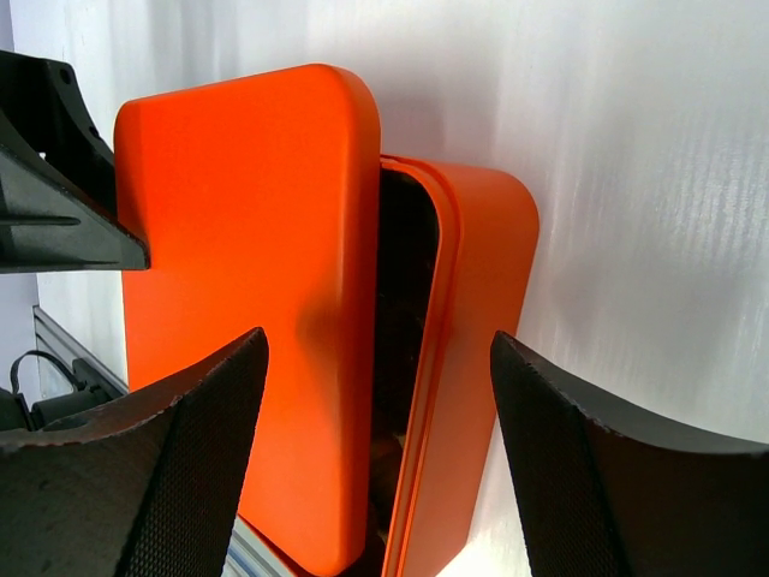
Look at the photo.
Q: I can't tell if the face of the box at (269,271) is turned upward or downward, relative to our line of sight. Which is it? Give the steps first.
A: Normal (right, down, forward): [-0.66, 0.13, -0.74]
Result: downward
